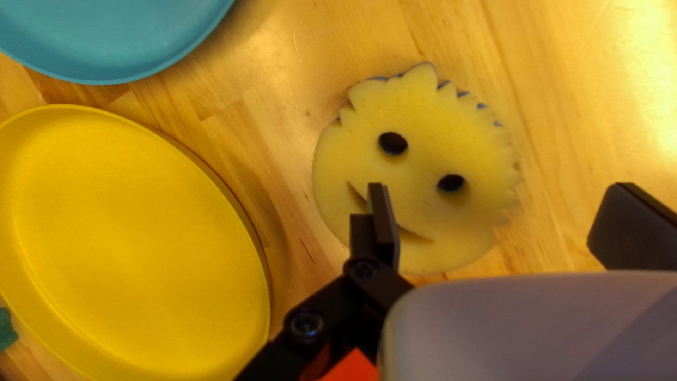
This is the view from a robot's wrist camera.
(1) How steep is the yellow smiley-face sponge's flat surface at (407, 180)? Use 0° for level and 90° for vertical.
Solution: 2°
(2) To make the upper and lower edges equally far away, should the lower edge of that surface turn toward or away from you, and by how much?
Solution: turn it toward me by 20°
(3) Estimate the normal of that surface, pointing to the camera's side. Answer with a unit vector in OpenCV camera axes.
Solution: (-0.25, 0.36, -0.90)
